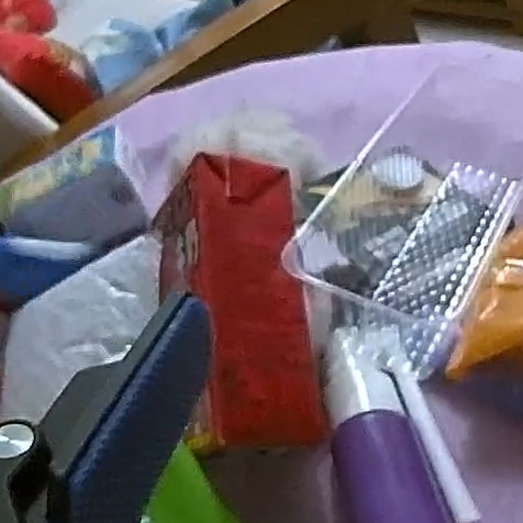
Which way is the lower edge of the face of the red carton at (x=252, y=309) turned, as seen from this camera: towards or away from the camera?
towards

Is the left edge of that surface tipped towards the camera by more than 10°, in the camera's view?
yes

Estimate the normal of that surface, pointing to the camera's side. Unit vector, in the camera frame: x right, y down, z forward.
[0.39, -0.39, -0.83]

